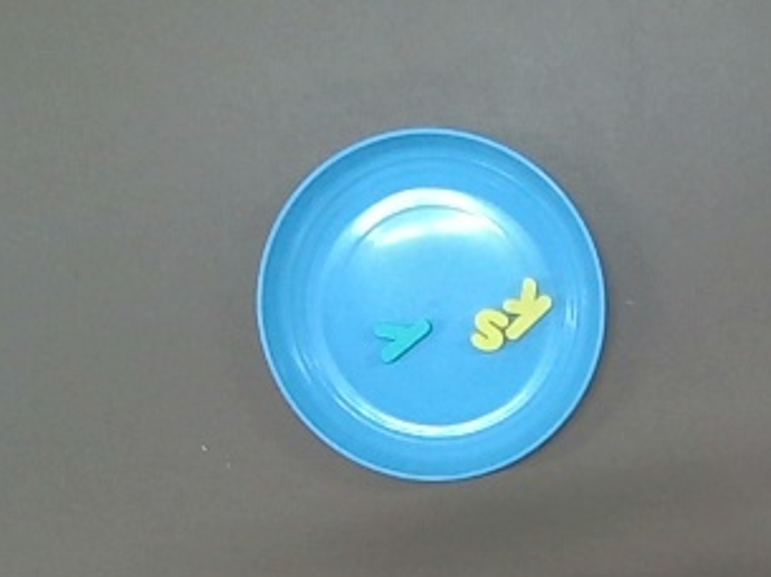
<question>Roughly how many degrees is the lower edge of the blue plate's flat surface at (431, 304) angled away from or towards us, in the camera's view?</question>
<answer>away by 3°</answer>
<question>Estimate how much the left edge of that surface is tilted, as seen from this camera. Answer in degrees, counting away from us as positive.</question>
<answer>6</answer>
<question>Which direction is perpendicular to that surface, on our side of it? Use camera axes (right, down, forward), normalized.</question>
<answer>(-0.15, 0.03, -0.99)</answer>
